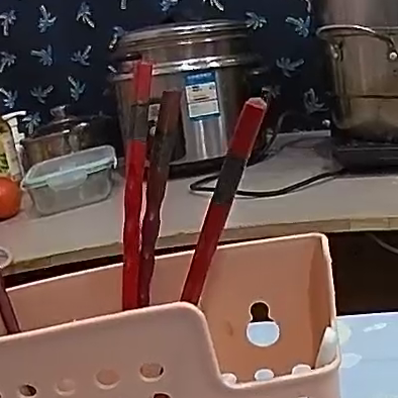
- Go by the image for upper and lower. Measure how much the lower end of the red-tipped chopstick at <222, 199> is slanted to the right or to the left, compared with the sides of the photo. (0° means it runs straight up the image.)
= Left by 19°.
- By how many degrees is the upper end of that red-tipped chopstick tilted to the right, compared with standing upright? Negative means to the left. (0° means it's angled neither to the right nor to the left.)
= 27
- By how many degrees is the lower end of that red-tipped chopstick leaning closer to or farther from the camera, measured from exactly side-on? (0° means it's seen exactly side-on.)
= Farther by 13°.
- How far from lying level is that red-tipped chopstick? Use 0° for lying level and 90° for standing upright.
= 63°.
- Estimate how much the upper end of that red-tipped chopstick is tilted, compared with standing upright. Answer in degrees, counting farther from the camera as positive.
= -1
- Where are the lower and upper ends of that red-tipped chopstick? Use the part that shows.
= <188, 303> and <259, 97>
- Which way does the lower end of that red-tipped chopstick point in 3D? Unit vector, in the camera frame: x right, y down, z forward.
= x=-0.28, y=0.93, z=0.23
